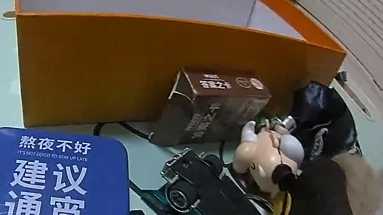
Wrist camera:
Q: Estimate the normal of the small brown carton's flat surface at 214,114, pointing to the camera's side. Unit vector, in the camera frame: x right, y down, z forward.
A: [0.40, 0.68, -0.61]
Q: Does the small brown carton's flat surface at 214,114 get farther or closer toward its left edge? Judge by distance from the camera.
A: closer
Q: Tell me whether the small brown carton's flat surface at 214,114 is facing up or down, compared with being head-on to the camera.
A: down
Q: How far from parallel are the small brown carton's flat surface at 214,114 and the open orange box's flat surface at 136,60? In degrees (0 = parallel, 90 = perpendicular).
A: 2°
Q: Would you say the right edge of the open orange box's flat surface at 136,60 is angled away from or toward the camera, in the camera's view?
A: away
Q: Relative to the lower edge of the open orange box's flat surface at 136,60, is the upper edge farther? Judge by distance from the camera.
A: no
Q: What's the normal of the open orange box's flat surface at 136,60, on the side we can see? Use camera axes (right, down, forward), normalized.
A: [0.38, 0.69, -0.62]
